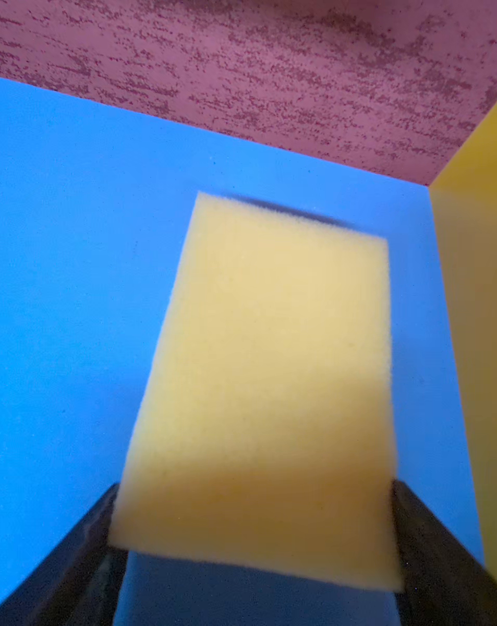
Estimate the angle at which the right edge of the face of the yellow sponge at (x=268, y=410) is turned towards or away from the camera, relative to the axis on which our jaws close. 9° away from the camera
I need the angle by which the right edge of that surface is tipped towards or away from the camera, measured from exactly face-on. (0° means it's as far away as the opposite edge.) 12° away from the camera
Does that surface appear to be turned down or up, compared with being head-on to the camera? up
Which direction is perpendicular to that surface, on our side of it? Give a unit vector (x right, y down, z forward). x=0.16, y=-0.45, z=-0.88
